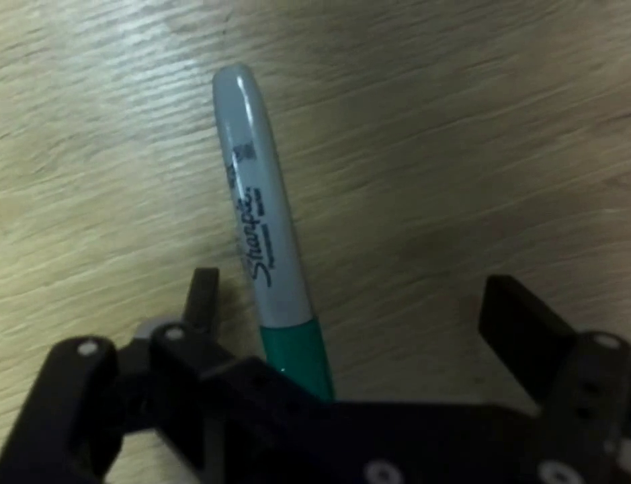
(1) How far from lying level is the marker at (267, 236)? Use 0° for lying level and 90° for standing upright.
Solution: 1°
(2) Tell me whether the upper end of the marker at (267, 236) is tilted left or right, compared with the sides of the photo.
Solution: Left
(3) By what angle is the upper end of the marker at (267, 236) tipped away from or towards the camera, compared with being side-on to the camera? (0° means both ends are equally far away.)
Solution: Towards by 6°
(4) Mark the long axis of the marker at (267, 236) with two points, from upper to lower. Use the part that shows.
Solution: (229, 66) and (305, 405)
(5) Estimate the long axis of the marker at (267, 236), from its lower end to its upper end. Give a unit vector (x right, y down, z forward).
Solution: [-0.21, -0.97, -0.12]
